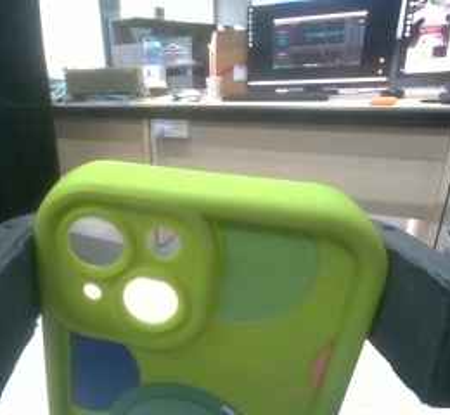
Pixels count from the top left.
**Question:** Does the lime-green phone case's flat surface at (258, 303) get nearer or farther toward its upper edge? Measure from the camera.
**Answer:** Nearer

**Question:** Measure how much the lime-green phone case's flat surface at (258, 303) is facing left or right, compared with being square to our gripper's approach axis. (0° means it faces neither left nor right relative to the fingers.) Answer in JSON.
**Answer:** {"direction": "left", "degrees": 7}

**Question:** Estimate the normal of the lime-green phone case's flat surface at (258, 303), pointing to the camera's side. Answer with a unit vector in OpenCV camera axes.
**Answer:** (0.05, 0.27, -0.96)

